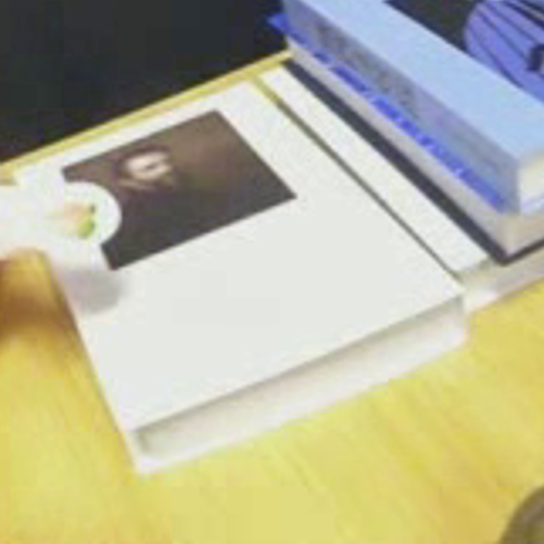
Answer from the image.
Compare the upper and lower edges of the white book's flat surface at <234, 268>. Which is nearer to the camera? lower
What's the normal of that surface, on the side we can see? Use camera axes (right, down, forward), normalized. (-0.19, -0.74, -0.65)
